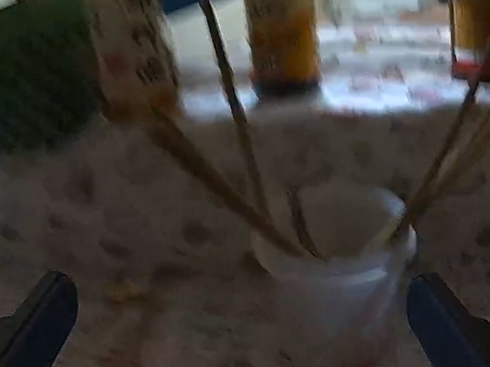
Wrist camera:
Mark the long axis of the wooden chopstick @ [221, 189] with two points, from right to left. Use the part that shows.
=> [300, 258] and [144, 118]
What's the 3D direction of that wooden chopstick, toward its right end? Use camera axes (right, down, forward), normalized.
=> x=0.48, y=0.48, z=0.73
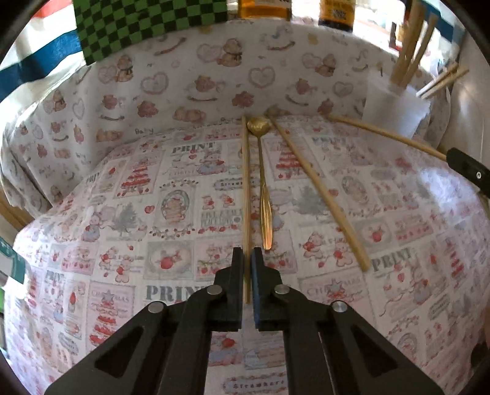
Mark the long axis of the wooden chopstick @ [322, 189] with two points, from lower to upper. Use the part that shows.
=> [367, 270] and [266, 114]
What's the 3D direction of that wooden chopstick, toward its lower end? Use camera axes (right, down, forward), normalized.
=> x=0.27, y=0.75, z=-0.60
